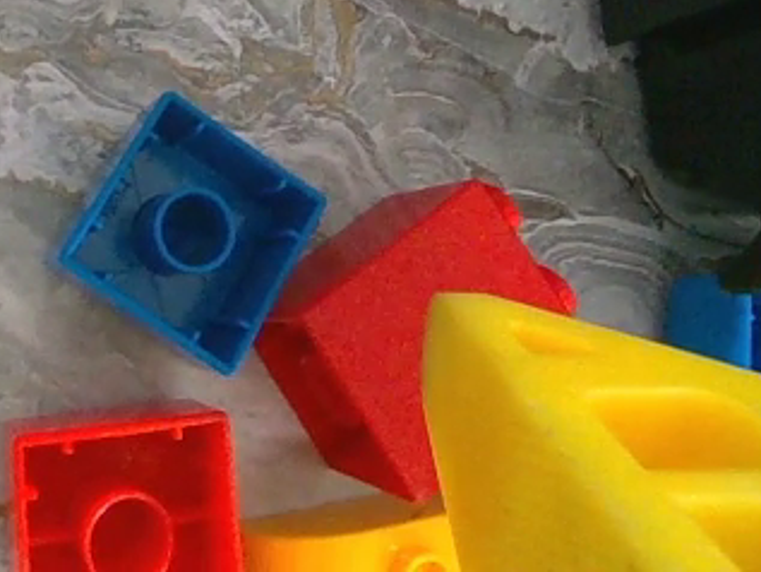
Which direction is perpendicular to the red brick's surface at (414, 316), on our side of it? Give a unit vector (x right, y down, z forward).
x=0.44, y=-0.02, z=-0.90

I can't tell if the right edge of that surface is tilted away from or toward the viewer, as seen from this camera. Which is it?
Away

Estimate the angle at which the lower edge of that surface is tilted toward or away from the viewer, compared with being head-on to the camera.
0 degrees

